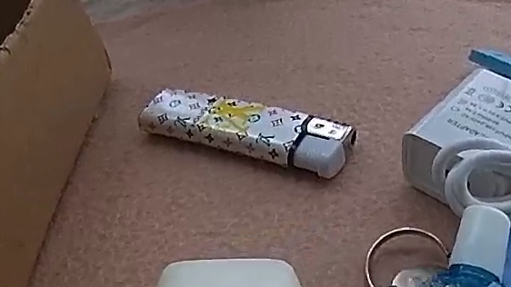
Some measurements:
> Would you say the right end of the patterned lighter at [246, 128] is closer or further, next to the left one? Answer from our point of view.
Closer.
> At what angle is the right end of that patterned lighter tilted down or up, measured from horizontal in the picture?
14 degrees down.
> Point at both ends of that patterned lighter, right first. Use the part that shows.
[349, 157] and [141, 105]
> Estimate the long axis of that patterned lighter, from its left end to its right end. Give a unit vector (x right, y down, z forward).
(0.83, 0.23, -0.51)
